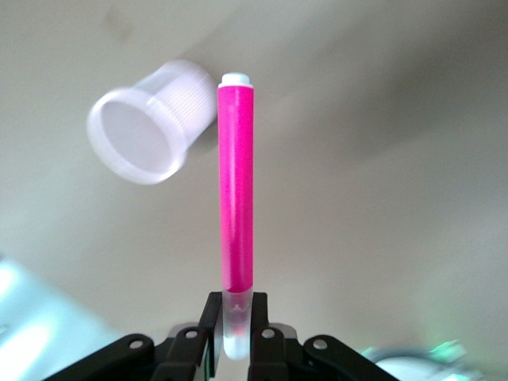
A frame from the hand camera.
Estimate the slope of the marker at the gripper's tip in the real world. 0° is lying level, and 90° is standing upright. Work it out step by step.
Ends: lower x=236, y=359; upper x=235, y=73
Axis, upper to lower (right, down, forward): x=-0.01, y=0.97, z=0.25
Up: x=-0.26, y=0.60, z=-0.76
Result: 23°.
